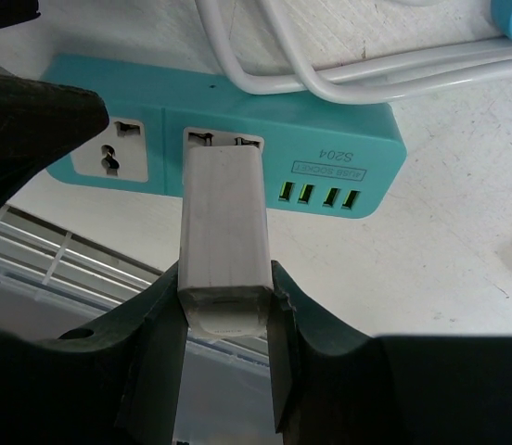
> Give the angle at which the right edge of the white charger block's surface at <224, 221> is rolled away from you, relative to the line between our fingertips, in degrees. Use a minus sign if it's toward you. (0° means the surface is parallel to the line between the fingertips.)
-2
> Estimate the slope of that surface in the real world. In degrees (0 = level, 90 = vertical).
81°
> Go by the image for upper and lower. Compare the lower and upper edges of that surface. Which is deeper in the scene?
upper
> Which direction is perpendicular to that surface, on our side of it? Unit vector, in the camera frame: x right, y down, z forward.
(0.00, -0.55, -0.84)
